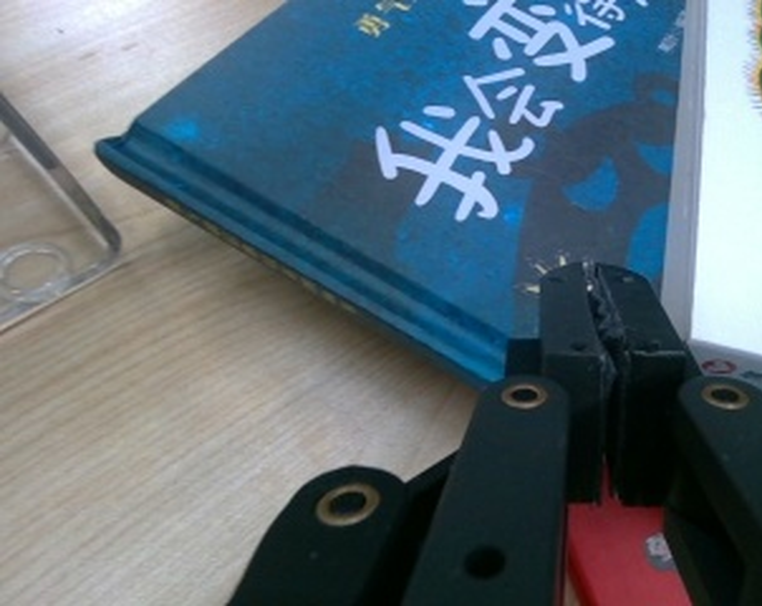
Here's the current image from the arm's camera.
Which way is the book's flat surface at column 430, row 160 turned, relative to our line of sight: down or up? Up
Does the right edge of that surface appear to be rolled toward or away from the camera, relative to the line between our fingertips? Away from the camera
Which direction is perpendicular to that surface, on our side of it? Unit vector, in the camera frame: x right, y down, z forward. x=-0.07, y=-0.42, z=-0.90
